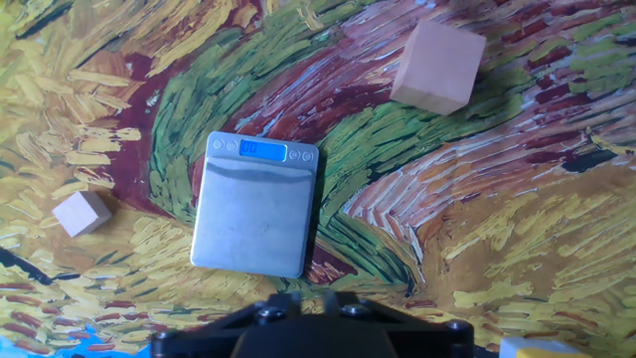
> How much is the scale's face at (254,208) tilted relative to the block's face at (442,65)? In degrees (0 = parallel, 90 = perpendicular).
3°.
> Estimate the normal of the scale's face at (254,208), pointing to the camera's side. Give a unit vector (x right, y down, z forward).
[0.01, -0.06, -1.00]
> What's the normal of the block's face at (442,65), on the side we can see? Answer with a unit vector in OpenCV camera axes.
[-0.01, -0.01, -1.00]
